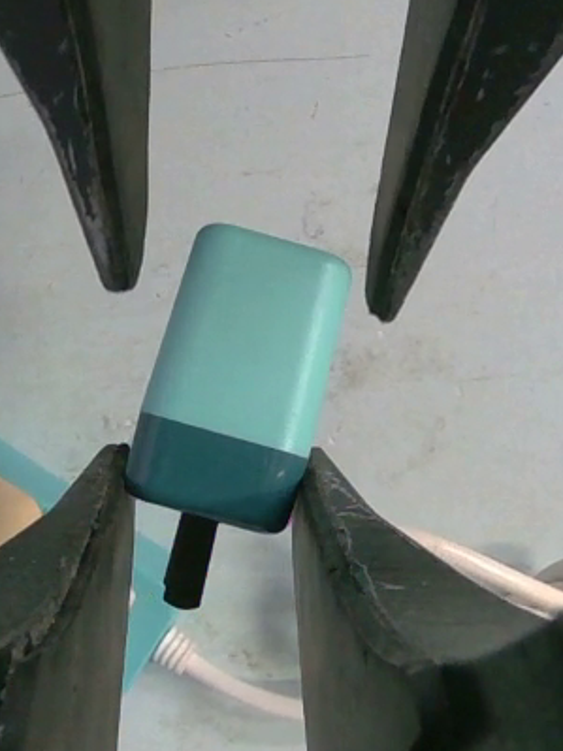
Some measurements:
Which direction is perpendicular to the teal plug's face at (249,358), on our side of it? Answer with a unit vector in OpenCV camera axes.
x=0.10, y=-0.14, z=-0.98

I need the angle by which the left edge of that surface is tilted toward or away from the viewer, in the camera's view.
Toward the viewer by 4 degrees.

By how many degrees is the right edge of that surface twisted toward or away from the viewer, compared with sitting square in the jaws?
Away from the viewer by 2 degrees.

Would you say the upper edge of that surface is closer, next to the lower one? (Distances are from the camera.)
No.

